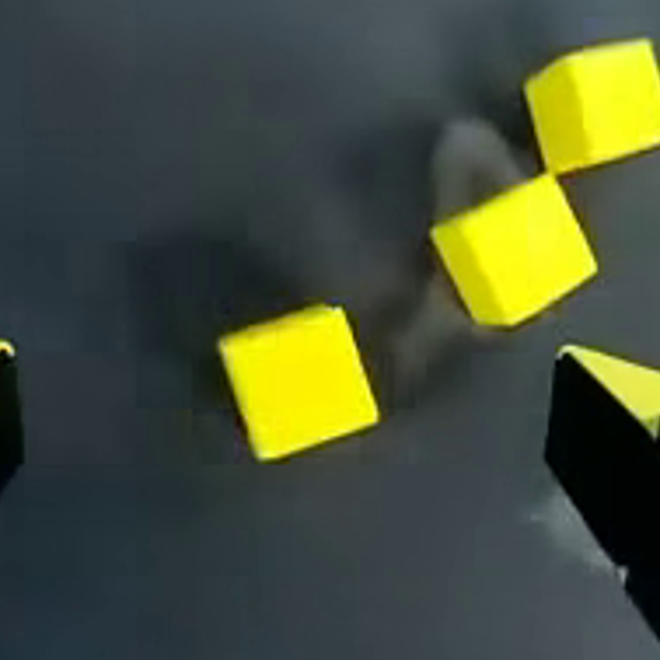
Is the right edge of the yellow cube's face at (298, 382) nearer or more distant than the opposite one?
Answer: more distant
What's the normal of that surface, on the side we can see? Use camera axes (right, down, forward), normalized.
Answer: x=0.20, y=0.04, z=-0.98
